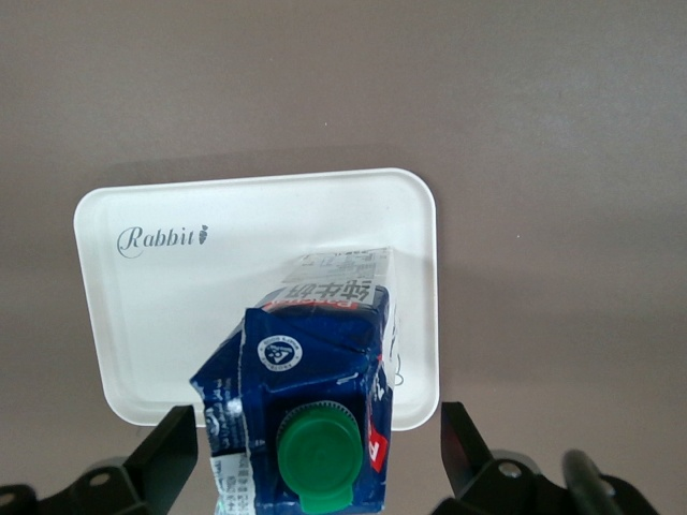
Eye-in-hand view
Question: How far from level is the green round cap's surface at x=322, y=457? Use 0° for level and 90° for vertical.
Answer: 13 degrees

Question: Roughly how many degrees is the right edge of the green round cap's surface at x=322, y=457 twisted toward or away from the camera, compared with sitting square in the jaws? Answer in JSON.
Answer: {"direction": "none", "degrees": 0}

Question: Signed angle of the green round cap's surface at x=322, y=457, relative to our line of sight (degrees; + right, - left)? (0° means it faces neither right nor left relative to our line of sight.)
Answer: -3

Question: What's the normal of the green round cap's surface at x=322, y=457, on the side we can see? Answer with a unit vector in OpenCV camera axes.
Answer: [0.00, -0.01, -1.00]

